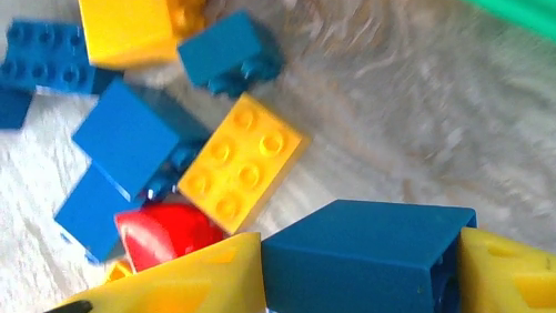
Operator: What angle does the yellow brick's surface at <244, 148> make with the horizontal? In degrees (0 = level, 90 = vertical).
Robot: 2°.
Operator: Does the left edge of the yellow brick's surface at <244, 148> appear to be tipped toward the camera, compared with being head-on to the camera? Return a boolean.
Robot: False
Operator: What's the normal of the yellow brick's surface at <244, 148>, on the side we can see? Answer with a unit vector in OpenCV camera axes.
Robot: [-0.29, 0.06, -0.96]
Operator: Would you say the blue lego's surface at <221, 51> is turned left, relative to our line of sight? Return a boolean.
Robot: True
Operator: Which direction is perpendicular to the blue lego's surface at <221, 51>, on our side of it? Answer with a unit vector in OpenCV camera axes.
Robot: [-0.31, 0.06, -0.95]
